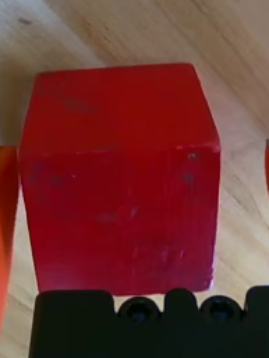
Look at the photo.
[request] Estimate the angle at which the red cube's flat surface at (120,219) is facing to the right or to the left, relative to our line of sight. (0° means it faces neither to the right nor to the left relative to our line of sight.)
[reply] 3° right.
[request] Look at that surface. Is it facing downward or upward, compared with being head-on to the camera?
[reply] Down.
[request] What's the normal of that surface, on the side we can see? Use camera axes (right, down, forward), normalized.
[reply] [0.07, 0.54, -0.84]
